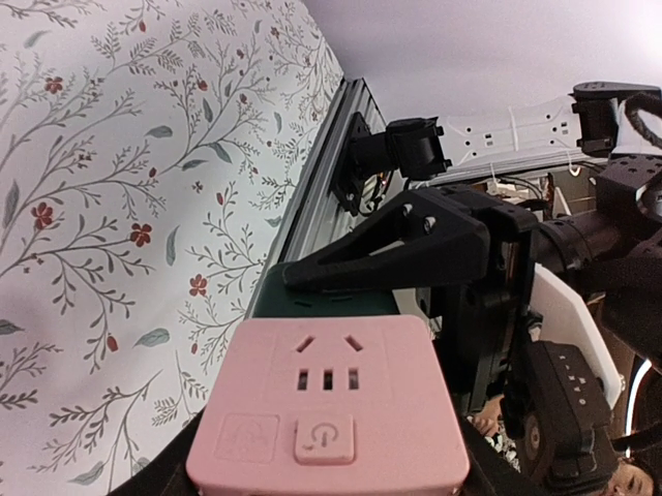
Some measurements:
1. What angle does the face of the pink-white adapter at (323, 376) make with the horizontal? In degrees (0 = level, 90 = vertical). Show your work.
Normal (right, down, forward): x=0.01, y=-0.87, z=-0.49
Up: x=0.86, y=-0.13, z=-0.49
Result: 69°.
